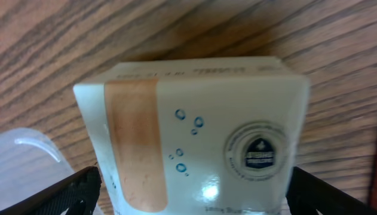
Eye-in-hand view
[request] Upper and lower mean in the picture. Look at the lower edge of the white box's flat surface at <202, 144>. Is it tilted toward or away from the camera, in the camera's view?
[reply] away
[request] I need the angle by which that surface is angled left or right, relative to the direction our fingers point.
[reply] left by 7°
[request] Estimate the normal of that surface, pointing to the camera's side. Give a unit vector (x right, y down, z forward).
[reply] (-0.13, 0.33, -0.94)
